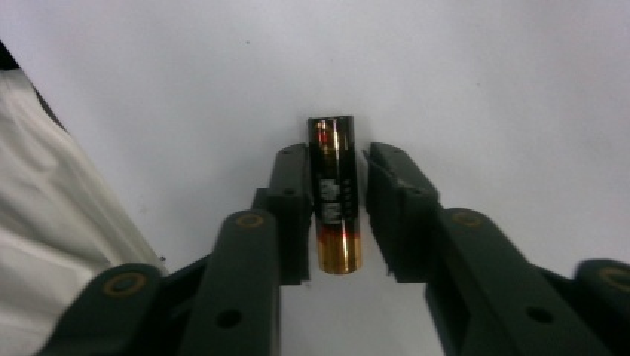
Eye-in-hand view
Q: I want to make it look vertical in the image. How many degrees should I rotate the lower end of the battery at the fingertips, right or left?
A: turn it 3° left
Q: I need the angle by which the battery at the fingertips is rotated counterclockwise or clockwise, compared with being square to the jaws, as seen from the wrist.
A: 4° counterclockwise
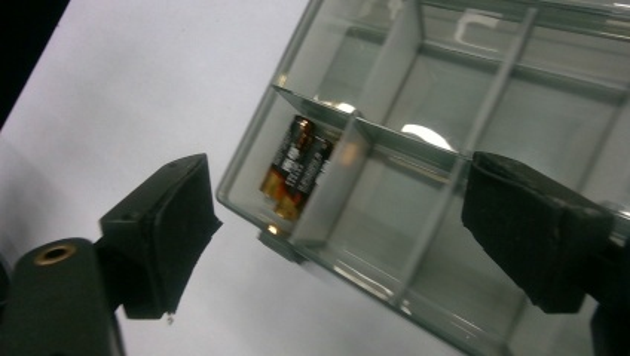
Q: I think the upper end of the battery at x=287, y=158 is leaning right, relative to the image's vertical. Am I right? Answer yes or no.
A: yes
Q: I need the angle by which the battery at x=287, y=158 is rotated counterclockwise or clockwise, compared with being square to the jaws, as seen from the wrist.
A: 29° clockwise
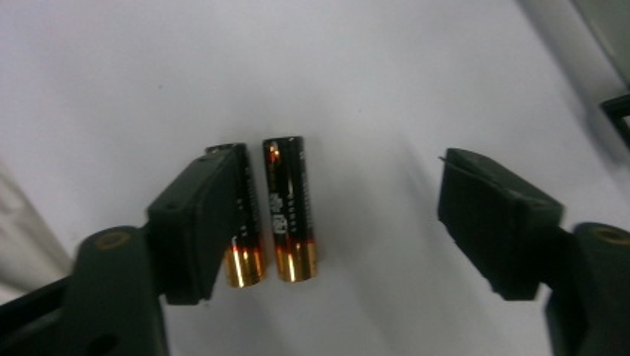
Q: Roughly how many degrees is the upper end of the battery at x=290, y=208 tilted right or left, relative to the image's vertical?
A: 7° left
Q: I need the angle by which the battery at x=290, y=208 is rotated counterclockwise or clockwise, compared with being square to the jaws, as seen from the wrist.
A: 7° counterclockwise
